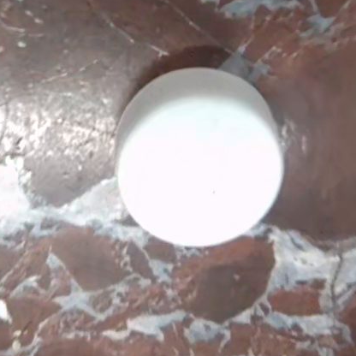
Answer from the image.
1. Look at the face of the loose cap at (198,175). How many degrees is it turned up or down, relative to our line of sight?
32 deg down
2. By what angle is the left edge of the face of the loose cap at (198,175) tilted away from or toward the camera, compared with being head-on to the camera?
5 deg toward
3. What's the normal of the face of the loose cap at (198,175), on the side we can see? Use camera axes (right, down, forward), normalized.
(0.04, 0.53, -0.85)
